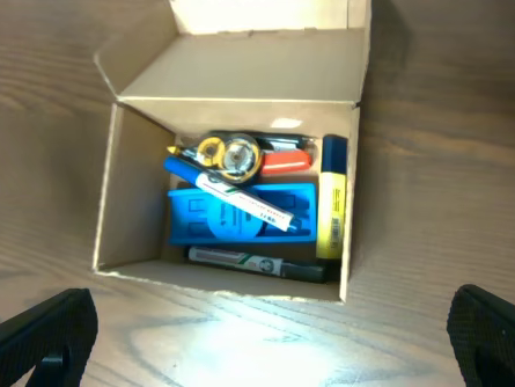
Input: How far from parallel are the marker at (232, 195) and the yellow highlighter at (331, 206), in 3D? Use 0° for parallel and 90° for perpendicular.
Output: 68°
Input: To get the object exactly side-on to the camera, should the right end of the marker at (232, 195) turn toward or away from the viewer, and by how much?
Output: turn it away from the viewer by 19°
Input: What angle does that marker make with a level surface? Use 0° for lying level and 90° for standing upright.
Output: 0°
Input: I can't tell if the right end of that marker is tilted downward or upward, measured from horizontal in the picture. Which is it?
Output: down
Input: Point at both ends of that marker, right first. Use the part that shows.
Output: (298, 228) and (165, 160)
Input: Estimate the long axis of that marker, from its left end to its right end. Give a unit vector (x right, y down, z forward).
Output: [0.86, 0.43, -0.26]
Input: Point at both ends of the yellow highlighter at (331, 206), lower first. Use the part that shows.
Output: (327, 279) and (335, 136)
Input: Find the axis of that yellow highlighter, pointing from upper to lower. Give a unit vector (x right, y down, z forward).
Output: [-0.08, 0.99, -0.07]
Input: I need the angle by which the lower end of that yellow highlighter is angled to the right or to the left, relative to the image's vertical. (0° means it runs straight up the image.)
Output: left by 3°
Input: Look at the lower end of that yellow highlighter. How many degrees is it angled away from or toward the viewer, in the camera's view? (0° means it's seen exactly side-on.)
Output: toward by 3°
